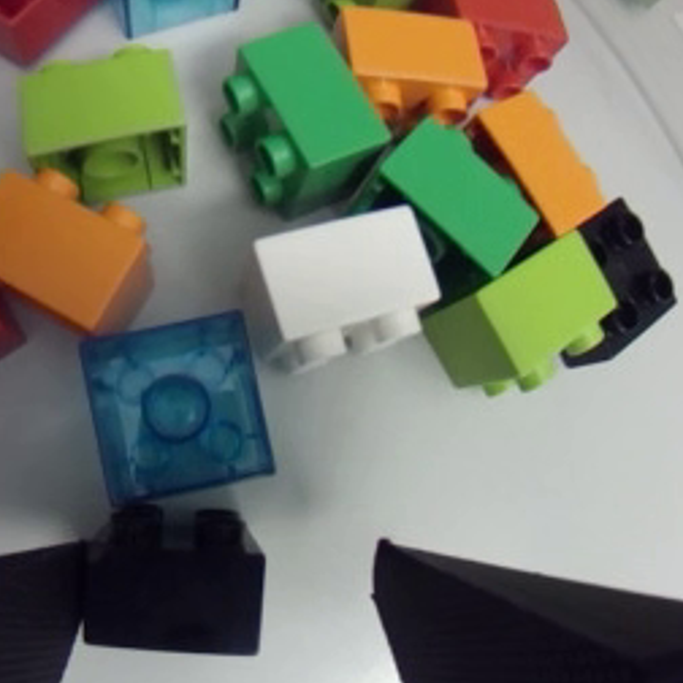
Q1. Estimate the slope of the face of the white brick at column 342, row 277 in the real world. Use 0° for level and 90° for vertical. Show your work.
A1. Normal (right, down, forward): [0.24, -0.11, -0.96]
Up: [0.24, -0.15, -0.96]
Result: 2°

